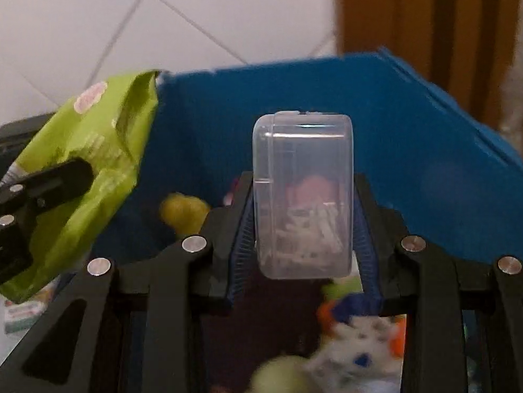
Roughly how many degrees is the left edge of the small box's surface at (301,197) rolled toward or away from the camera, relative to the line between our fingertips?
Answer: 1° toward the camera.
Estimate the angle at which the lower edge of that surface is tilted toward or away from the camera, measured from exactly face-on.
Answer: 16° away from the camera.
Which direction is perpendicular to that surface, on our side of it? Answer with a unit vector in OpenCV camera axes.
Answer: x=-0.11, y=0.27, z=-0.96
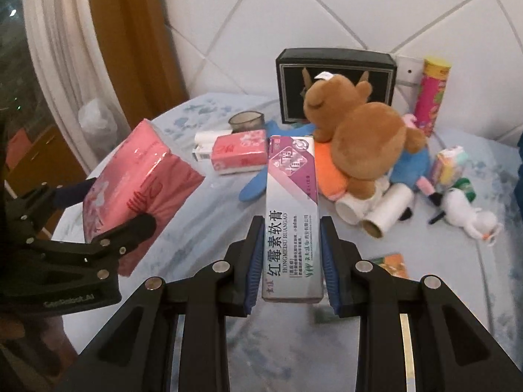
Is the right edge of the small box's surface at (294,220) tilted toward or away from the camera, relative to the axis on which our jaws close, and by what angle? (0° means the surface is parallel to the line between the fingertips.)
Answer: 1° toward the camera.
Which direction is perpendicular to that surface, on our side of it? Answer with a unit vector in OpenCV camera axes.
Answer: x=-0.13, y=-0.35, z=-0.93
